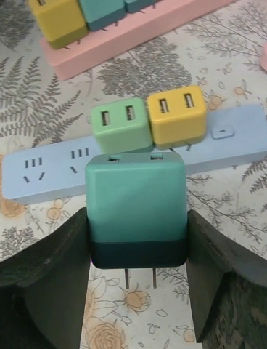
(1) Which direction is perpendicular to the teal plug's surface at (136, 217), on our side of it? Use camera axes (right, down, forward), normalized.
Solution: [-0.04, 0.24, -0.97]
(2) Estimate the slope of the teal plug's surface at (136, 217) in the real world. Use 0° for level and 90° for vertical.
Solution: 35°
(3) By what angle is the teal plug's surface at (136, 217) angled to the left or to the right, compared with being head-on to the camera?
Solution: 2° left
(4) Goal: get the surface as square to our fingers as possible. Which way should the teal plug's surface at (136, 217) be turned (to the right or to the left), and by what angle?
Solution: turn it 1° right
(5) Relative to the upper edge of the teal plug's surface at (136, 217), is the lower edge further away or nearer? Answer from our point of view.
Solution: further away
